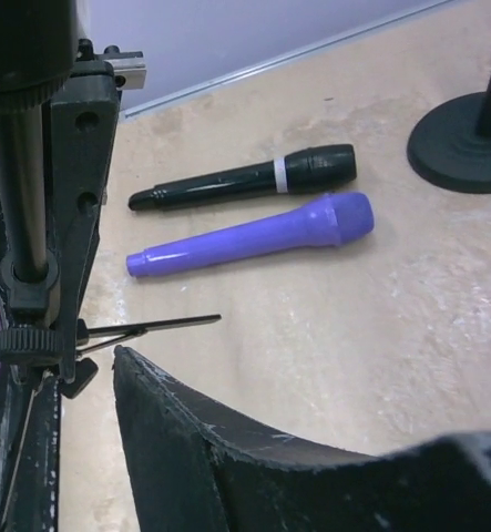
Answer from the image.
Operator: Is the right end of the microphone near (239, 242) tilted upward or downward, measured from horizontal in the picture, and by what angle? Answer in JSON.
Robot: {"direction": "up", "degrees": 13}
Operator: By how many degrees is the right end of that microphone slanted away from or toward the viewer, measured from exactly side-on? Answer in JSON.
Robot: {"direction": "toward", "degrees": 8}
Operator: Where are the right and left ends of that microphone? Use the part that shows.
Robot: (372, 212) and (127, 267)
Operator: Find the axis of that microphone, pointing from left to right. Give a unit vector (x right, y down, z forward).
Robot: x=0.97, y=-0.21, z=-0.12
